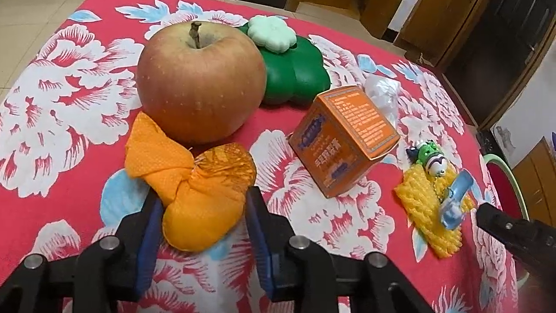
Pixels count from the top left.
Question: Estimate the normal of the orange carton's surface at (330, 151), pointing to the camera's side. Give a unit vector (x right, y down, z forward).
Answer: (-0.75, 0.31, -0.59)

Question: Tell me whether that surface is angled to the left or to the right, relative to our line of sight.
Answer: Left.

